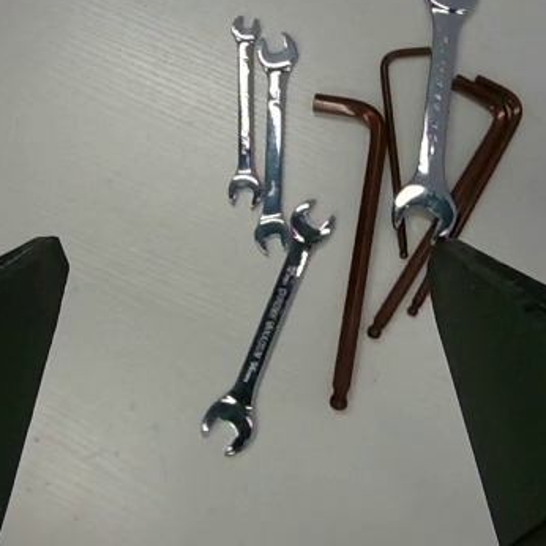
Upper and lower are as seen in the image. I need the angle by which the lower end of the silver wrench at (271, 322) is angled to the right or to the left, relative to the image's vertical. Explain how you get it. Ends: lower (219, 451); upper (319, 203)
Result: 22° to the left.
